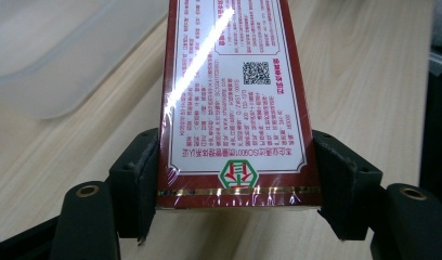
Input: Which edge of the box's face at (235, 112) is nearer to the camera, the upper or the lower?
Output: the lower edge
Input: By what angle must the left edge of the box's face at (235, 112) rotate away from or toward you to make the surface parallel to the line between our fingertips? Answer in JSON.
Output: {"turn": "away", "degrees": 1}
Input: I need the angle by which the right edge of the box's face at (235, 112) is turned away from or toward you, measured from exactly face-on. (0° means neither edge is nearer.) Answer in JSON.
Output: {"direction": "away", "degrees": 7}
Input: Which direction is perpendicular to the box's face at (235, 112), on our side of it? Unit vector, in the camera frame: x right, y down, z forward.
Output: (0.06, -0.32, -0.95)
